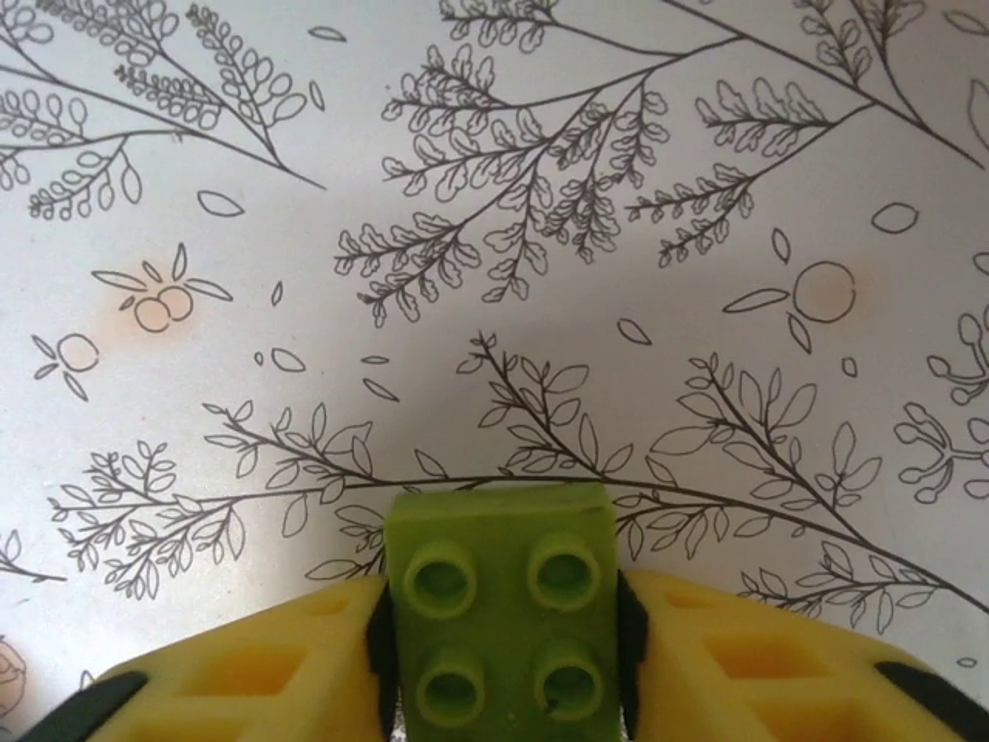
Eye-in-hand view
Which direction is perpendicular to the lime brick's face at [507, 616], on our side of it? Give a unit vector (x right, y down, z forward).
[-0.03, 0.12, -0.99]

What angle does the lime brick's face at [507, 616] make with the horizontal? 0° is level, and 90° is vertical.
2°

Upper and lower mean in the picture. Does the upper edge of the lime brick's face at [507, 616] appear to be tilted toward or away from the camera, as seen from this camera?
toward

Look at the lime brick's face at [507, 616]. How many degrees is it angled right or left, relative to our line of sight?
0°

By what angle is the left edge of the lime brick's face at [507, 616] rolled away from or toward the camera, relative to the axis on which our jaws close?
1° away

